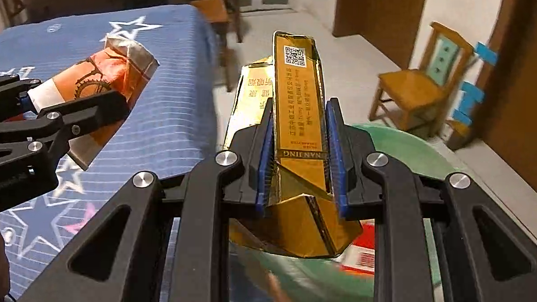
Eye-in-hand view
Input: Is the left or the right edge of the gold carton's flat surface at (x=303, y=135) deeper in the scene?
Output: Right
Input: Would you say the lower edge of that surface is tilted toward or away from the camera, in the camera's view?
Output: Toward
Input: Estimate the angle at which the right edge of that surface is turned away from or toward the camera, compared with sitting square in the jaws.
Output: Away by 12 degrees
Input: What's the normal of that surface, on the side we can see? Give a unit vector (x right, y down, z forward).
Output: x=0.10, y=-0.37, z=-0.92
